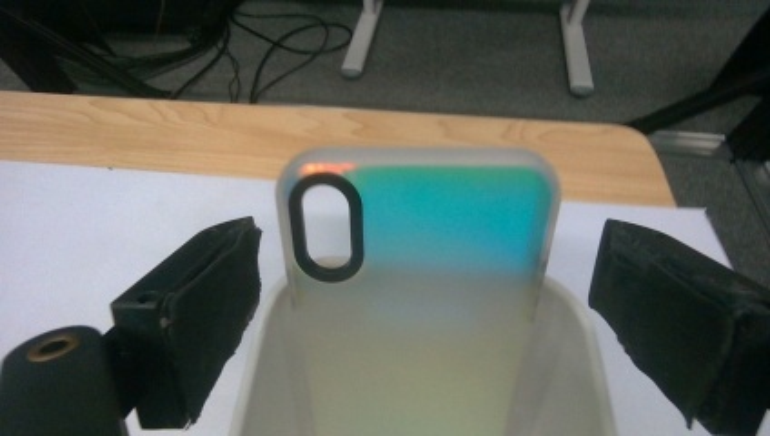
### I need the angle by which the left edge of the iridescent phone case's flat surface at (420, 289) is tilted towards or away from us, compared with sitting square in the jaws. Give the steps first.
Normal (right, down, forward): x=-0.01, y=0.48, z=-0.88
Line between the fingertips: x=1.00, y=0.01, z=0.01
Result: 1 degree away.

